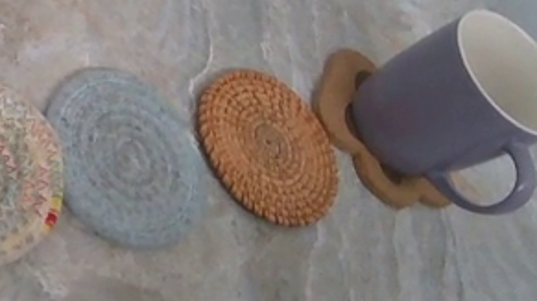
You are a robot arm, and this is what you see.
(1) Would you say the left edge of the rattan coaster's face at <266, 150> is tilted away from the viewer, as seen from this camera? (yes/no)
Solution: no
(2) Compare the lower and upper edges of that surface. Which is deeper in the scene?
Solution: the upper edge
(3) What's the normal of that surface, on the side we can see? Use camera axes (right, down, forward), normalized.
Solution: x=0.66, y=-0.40, z=-0.64
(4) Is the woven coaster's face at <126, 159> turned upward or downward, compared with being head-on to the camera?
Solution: upward
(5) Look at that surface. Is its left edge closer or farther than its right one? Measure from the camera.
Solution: closer
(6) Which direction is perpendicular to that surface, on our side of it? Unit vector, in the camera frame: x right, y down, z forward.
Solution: x=0.65, y=-0.40, z=-0.65
